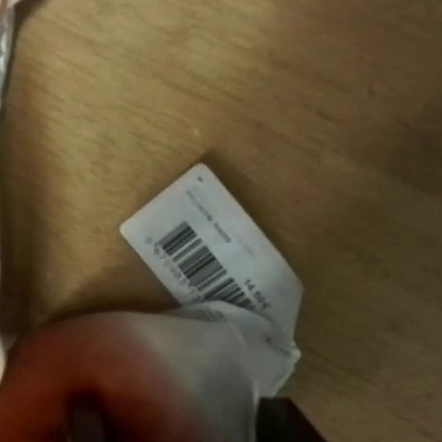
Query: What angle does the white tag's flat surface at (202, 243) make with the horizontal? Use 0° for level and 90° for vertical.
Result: 20 degrees
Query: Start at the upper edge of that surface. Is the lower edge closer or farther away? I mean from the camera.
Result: farther away
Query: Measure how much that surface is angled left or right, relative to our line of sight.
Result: 20 degrees left
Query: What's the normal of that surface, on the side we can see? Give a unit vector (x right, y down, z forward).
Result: (-0.31, 0.19, -0.93)
